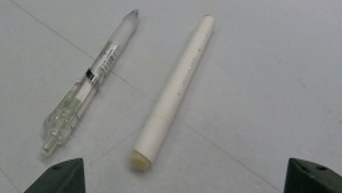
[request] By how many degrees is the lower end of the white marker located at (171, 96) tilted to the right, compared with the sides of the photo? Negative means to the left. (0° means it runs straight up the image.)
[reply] -27
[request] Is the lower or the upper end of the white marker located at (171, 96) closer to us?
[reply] The lower end.
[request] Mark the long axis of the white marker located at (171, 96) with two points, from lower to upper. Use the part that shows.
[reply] (136, 168) and (211, 16)
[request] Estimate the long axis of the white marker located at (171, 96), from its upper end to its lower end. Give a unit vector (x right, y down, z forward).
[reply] x=-0.31, y=0.61, z=-0.73
